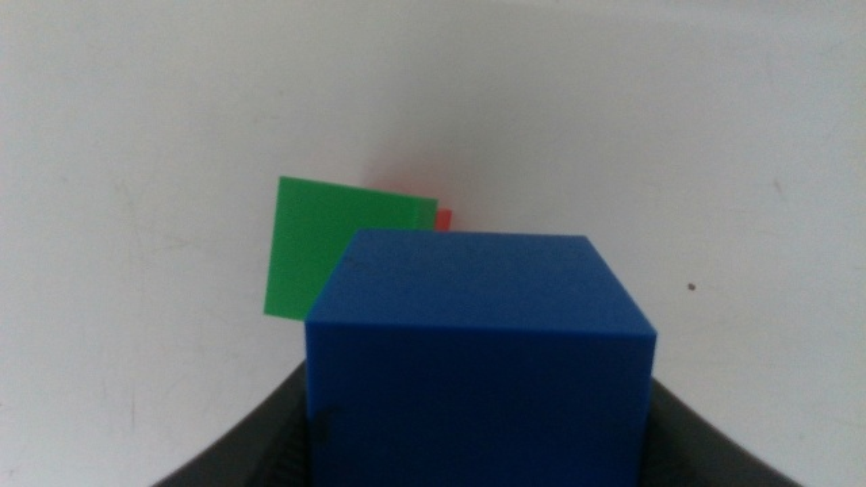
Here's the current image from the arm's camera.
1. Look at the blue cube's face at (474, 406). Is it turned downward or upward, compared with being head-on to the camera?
downward
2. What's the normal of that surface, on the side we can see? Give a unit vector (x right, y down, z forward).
(0.00, 0.21, -0.98)
